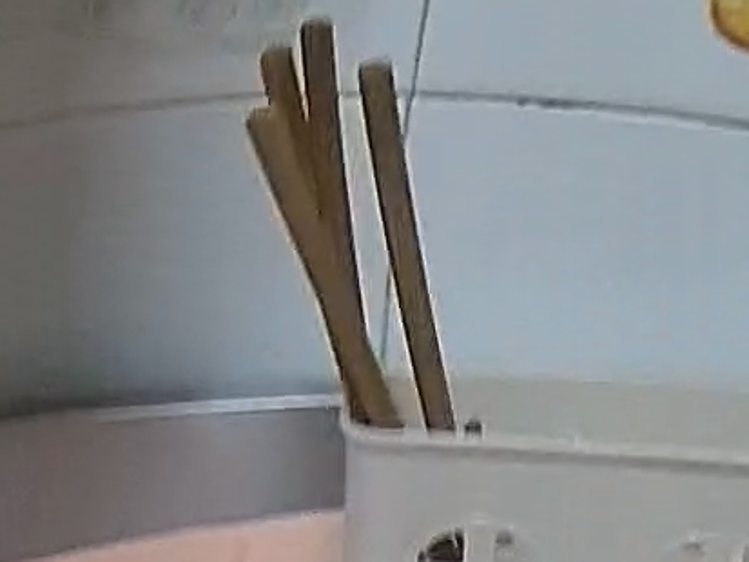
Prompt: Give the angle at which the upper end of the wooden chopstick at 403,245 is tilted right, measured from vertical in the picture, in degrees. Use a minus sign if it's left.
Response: -11

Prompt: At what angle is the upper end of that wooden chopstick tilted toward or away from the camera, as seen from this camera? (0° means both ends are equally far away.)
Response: 27 degrees toward the camera

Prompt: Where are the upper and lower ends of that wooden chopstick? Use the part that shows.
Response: 372,61 and 441,431

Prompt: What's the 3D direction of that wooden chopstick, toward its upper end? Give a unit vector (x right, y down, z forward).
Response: [-0.21, -0.86, -0.46]

